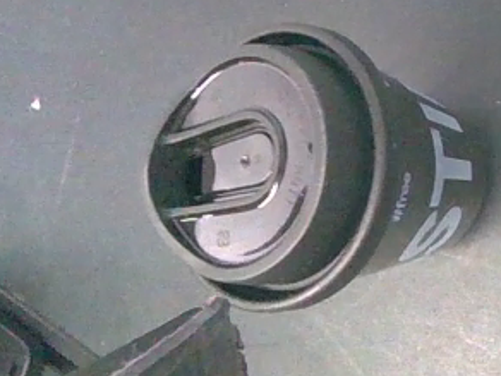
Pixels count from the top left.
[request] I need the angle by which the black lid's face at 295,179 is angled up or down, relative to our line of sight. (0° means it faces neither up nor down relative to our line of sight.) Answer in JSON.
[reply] {"direction": "up", "degrees": 6}
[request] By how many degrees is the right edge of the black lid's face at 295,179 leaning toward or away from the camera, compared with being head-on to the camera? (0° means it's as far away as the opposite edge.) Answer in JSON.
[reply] {"direction": "toward", "degrees": 43}
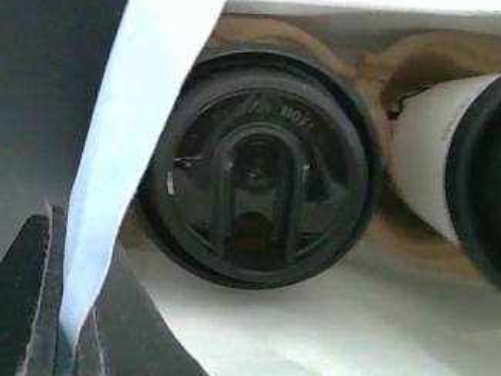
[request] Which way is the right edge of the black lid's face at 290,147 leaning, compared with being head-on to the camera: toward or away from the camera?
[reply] away
